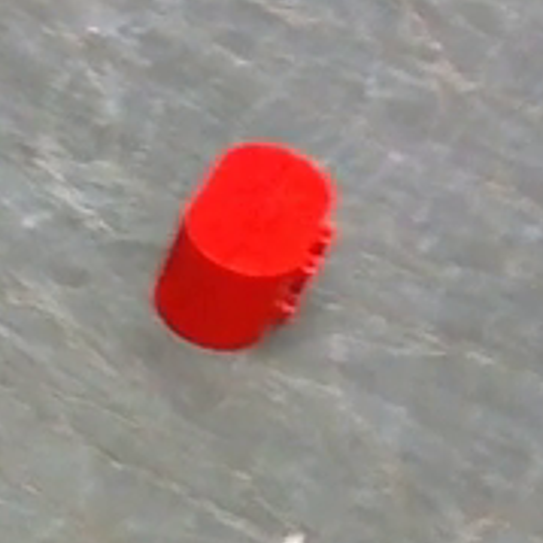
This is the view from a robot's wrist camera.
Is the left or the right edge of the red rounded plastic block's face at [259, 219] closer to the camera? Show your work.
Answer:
Normal (right, down, forward): x=0.30, y=-0.69, z=-0.66
Result: Left
